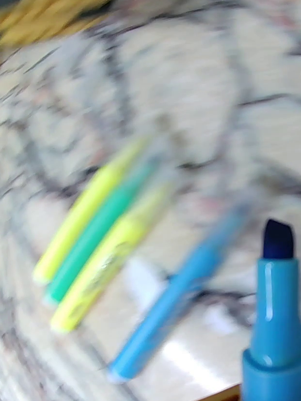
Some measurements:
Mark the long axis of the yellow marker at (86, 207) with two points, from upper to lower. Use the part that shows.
(145, 135) and (37, 282)
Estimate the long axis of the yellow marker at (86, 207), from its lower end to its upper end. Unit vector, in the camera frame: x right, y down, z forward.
x=0.65, y=-0.72, z=-0.25
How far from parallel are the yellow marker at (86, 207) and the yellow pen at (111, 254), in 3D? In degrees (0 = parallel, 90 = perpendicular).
1 deg
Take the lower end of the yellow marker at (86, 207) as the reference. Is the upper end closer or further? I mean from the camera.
closer
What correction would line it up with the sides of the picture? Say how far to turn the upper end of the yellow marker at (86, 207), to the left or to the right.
turn it to the left by 36 deg
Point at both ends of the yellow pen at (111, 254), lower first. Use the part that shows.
(56, 332) and (175, 178)
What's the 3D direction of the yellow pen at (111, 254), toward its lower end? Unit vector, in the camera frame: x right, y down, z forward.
x=-0.65, y=0.73, z=0.23
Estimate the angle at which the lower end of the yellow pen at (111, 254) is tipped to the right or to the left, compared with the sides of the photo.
to the left by 38 deg
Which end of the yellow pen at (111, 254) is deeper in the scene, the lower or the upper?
the lower end
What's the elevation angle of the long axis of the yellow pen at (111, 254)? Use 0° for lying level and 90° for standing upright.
2 deg
